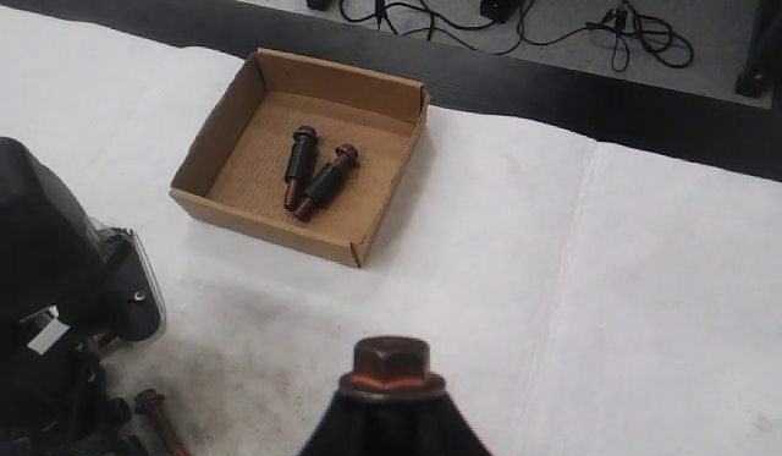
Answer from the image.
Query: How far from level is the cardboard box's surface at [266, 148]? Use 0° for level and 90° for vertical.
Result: 1°.
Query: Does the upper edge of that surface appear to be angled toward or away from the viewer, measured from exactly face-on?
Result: Away from the viewer.
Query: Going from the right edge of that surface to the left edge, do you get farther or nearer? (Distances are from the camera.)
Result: Farther.
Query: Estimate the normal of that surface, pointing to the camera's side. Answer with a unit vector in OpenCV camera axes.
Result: (-0.09, -0.49, -0.87)
